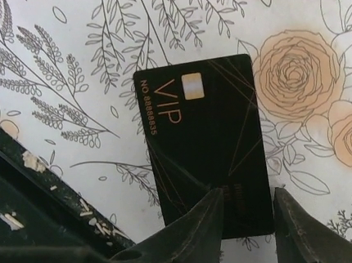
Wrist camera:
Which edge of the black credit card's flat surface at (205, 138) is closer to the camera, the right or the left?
right

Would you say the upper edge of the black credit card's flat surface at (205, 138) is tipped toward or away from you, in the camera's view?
toward

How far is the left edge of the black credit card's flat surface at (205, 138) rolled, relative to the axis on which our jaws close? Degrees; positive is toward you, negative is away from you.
-4

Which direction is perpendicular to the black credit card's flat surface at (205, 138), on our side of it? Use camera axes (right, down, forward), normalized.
[-0.28, 0.15, -0.95]

